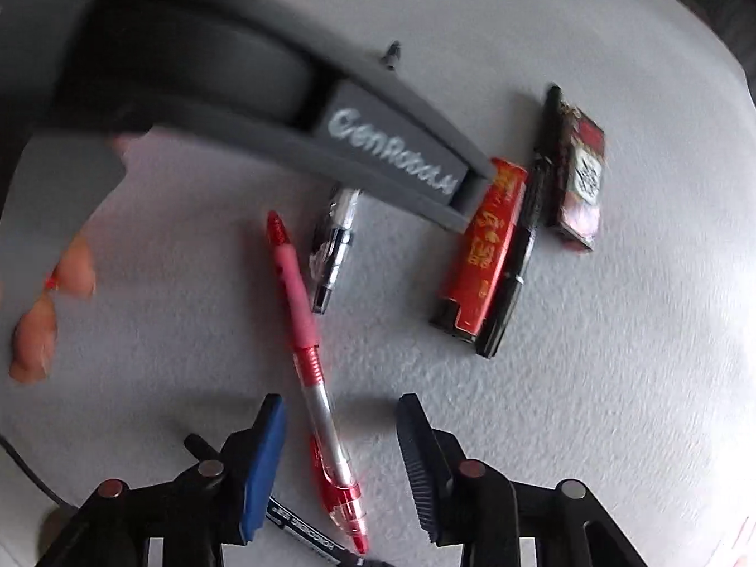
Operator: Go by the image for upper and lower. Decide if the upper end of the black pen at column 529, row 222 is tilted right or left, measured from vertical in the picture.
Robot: Right.
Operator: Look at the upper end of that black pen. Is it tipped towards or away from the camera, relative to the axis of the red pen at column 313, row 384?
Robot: Away.
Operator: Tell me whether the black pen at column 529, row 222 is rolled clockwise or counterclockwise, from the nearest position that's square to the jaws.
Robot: Clockwise.
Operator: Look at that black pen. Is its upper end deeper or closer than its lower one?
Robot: Deeper.
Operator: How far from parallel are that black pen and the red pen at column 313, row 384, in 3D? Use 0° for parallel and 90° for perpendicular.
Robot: 37 degrees.
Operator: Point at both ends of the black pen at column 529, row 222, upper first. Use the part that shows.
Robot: column 556, row 85 and column 483, row 356
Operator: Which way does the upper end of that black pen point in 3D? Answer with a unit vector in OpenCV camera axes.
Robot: (0.40, -0.90, 0.17)
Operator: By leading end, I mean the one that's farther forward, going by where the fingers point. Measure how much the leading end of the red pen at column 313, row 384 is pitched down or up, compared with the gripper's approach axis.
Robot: 71 degrees up.
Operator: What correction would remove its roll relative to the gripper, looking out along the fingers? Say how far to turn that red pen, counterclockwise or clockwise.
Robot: Turn it 13 degrees clockwise.
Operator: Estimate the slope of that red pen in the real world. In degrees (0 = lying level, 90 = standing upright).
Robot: 2 degrees.
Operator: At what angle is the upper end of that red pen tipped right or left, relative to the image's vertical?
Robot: 13 degrees left.
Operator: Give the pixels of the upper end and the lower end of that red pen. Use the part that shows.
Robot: column 278, row 209 and column 356, row 555
